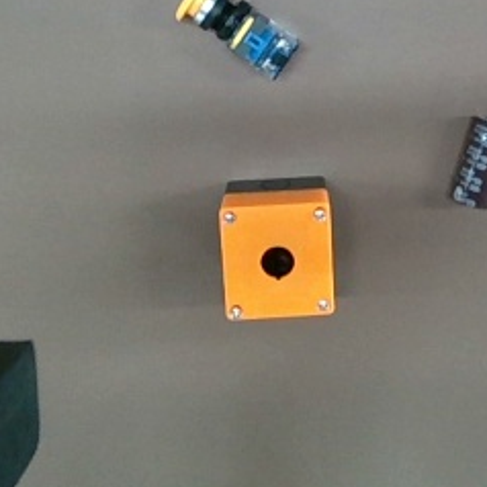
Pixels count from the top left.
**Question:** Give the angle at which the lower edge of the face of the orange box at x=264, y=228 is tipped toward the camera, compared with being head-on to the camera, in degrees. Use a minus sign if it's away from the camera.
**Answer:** -18

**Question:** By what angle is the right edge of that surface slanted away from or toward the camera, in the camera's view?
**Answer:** toward the camera by 2°

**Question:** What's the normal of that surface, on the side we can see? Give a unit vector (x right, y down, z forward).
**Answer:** [-0.06, 0.33, -0.94]

